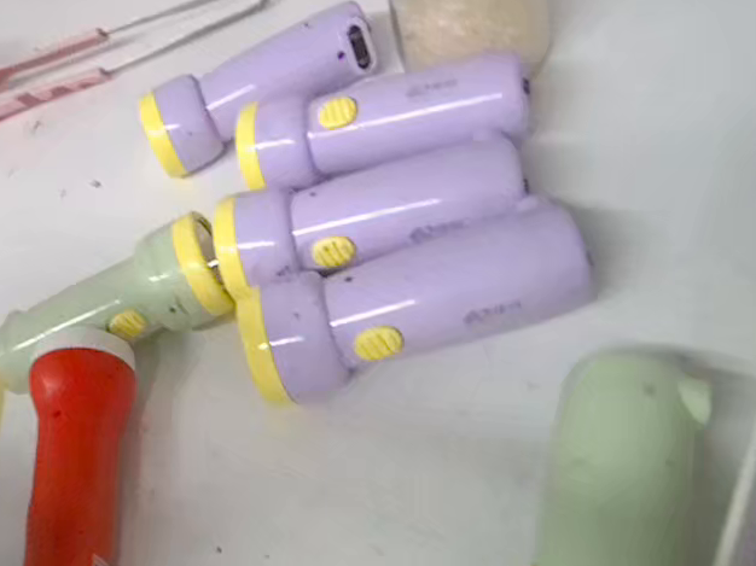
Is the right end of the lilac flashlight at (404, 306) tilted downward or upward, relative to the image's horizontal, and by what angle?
up by 18 deg
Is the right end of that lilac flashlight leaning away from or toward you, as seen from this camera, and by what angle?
away by 3 deg
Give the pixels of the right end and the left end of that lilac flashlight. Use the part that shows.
(584, 247) and (246, 358)
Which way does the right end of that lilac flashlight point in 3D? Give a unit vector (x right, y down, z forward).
[0.95, -0.31, 0.02]
